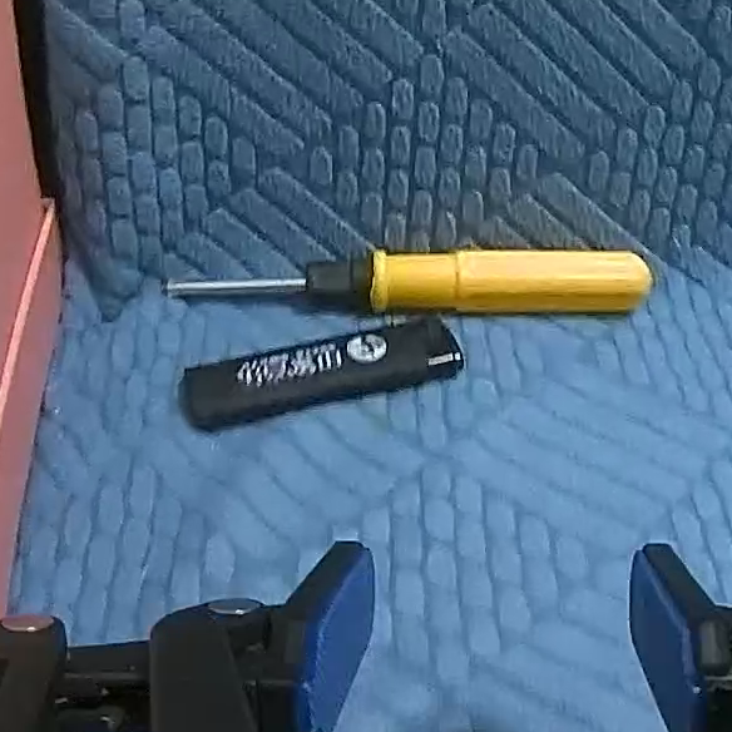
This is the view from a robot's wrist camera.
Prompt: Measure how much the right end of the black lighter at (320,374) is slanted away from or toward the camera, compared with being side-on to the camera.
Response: 11° away

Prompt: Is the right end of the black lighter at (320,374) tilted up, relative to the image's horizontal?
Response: yes

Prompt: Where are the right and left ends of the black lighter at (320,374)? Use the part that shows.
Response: (461,343) and (179,405)

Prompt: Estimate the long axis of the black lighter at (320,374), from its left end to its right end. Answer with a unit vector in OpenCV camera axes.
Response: (0.95, -0.21, 0.23)

